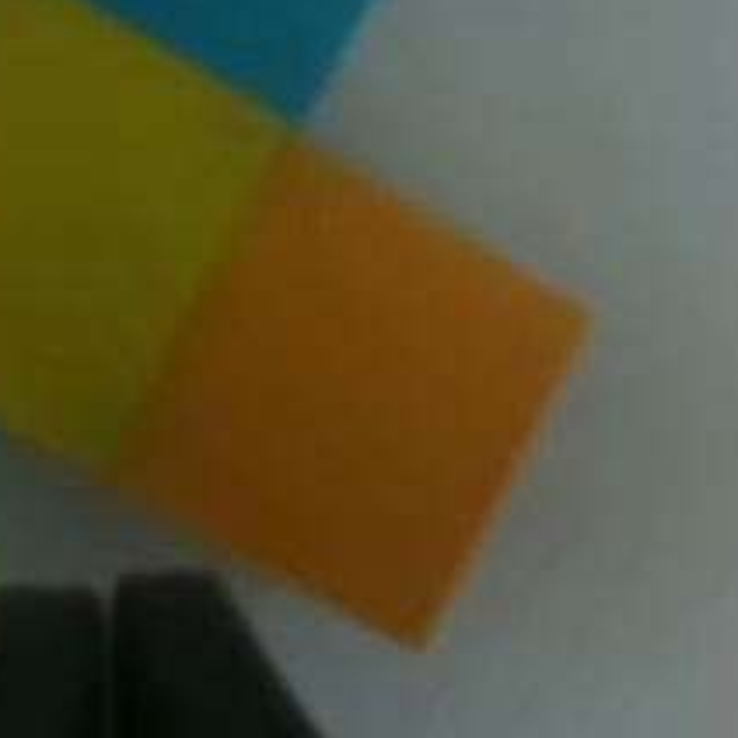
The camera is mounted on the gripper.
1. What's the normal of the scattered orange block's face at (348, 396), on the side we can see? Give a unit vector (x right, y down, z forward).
(0.44, 0.16, -0.88)
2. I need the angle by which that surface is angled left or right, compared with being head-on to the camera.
right by 26°
